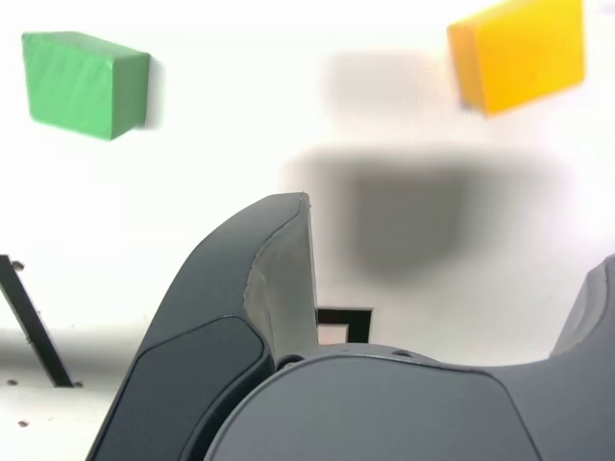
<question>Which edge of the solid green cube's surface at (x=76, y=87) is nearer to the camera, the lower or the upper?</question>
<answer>Upper.</answer>
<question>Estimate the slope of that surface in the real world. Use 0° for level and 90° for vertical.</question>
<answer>2 degrees.</answer>
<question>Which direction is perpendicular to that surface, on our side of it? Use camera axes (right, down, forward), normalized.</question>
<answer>x=-0.03, y=0.48, z=-0.88</answer>
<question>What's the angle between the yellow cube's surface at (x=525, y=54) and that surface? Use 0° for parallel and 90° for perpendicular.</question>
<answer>3 degrees.</answer>
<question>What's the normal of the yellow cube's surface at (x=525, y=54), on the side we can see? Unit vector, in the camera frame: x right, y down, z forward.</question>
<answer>x=-0.08, y=0.47, z=-0.88</answer>
